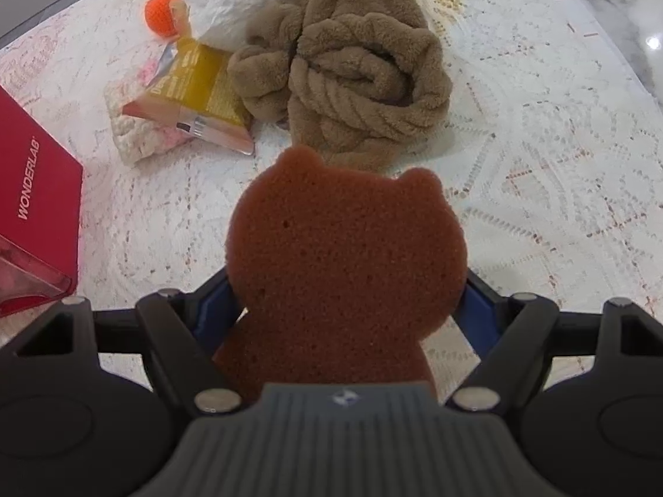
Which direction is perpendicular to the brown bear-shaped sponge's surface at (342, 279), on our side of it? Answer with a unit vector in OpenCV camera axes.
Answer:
[-0.03, -0.06, -1.00]
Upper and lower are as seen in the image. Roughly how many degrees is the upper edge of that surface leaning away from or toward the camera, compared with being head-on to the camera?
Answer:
0 deg
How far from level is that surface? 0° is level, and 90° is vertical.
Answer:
21 deg
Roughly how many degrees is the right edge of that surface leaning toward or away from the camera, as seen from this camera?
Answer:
0 deg
